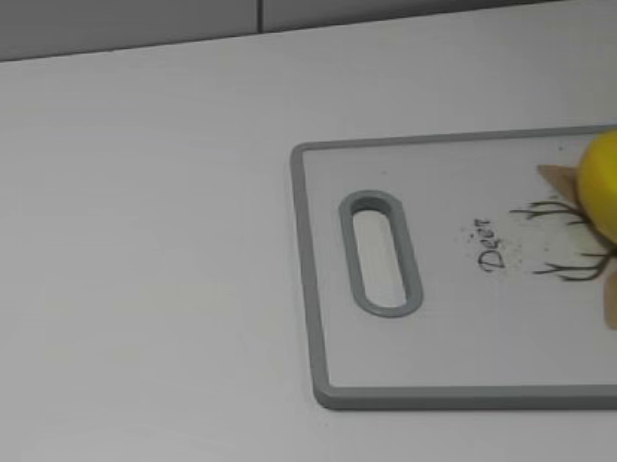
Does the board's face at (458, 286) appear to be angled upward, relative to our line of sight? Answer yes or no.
yes
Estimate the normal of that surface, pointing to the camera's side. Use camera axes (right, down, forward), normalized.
[0.03, -0.73, -0.68]
